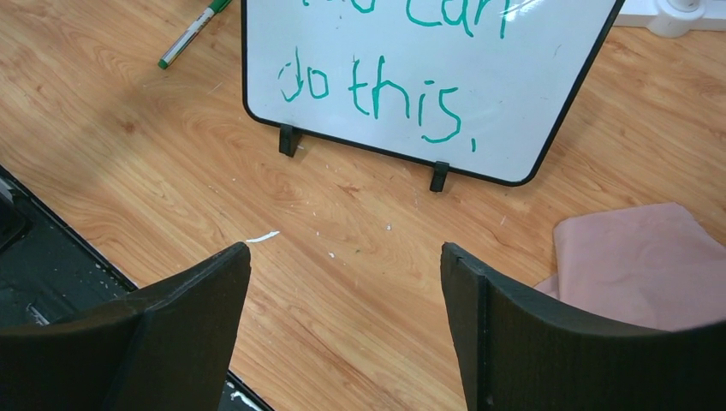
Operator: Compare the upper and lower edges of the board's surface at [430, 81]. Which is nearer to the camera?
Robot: the upper edge
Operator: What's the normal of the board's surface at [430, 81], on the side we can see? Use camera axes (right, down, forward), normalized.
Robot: x=-0.22, y=0.54, z=-0.81
